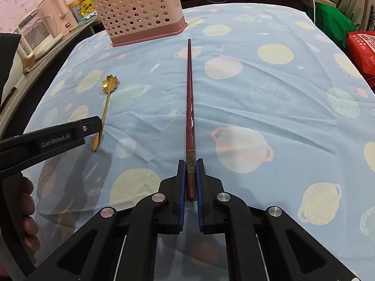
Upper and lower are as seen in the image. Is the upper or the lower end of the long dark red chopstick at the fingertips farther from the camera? The upper end.
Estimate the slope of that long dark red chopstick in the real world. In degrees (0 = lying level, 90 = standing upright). 1 degree.
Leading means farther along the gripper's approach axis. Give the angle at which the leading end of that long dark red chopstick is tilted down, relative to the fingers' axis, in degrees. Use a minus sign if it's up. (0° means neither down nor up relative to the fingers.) -38
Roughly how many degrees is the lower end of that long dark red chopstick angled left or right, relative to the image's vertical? 1 degree right.
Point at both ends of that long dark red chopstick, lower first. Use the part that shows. [191, 200] and [189, 38]
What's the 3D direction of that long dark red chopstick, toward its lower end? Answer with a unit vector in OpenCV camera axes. [0.00, 0.85, -0.53]
